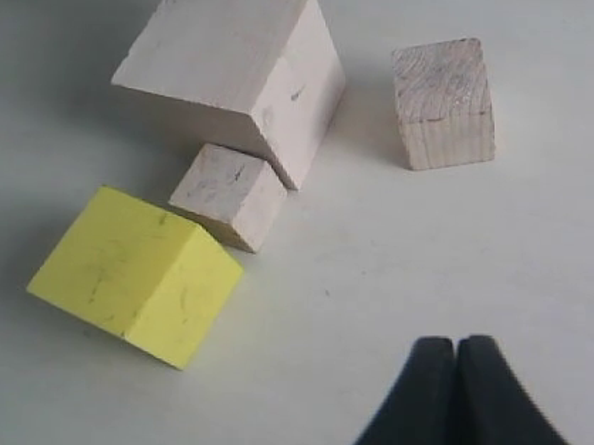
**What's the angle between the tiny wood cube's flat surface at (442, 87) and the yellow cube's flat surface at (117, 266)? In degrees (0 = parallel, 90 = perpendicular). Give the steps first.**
Normal (right, down, forward): x=-0.30, y=-0.42, z=-0.86
Other normal: x=-0.30, y=-0.42, z=-0.85
Result: 0°

